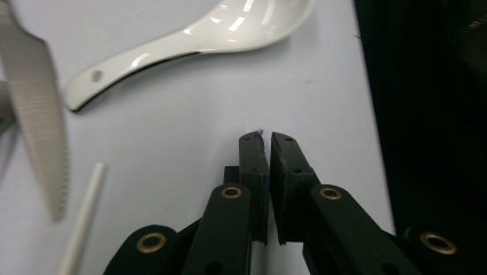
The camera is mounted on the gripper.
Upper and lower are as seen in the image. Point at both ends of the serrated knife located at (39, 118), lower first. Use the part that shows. (61, 218) and (13, 2)
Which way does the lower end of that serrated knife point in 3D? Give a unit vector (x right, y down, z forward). x=0.42, y=0.86, z=-0.29
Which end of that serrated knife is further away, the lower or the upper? upper
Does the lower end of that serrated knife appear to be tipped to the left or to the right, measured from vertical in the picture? right
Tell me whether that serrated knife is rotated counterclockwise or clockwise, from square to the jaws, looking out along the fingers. CCW
